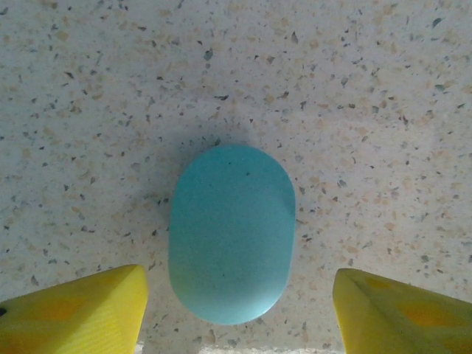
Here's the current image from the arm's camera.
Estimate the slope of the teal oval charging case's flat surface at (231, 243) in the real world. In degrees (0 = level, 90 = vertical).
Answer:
2 deg
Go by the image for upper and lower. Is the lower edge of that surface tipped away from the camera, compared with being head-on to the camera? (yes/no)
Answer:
Yes
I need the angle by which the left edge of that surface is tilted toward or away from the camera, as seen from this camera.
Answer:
3 deg toward
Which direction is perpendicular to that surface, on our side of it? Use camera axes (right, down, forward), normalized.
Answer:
x=0.06, y=0.09, z=-0.99
